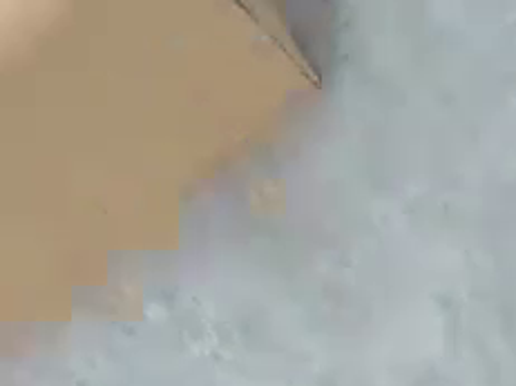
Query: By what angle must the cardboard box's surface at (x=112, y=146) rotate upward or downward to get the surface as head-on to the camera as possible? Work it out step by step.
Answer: Normal (right, down, forward): (0.24, 0.63, -0.74)
Result: turn it up by 38°
